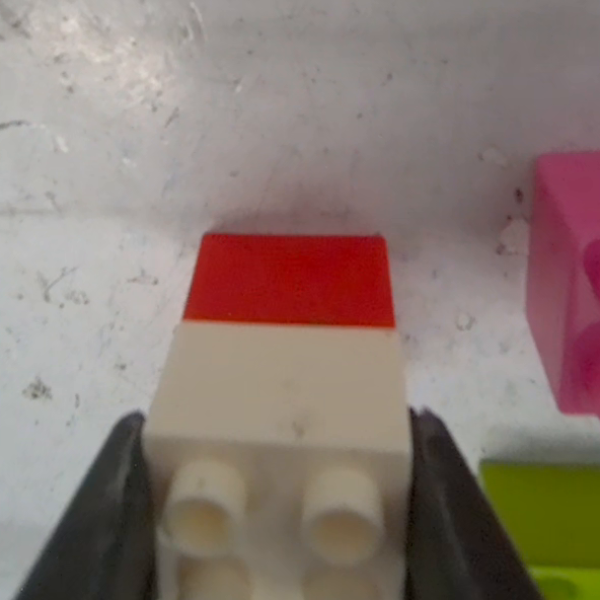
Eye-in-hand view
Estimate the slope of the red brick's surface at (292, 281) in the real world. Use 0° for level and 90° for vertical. 85°
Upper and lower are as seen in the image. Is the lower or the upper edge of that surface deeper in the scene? The upper edge
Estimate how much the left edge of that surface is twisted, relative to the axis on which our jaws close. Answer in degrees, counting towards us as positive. -1
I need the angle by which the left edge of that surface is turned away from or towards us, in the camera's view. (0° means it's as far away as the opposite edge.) 1° away from us
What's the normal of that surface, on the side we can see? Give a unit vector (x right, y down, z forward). x=-0.01, y=-0.81, z=-0.59
